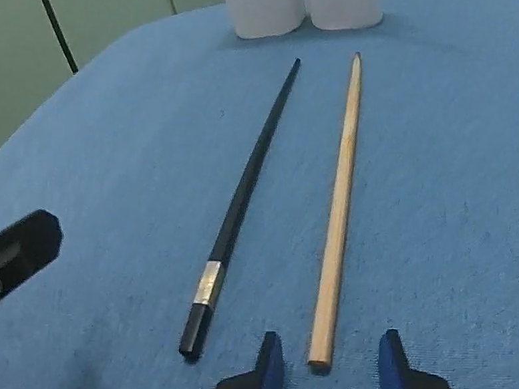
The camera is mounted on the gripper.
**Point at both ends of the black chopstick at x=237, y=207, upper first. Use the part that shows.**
x=299, y=58 and x=186, y=359

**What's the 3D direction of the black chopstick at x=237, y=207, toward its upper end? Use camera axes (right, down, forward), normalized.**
(0.22, -0.66, 0.72)

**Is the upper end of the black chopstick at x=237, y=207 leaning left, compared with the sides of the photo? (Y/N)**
N

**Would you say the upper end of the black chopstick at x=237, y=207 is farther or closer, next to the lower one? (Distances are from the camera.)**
farther

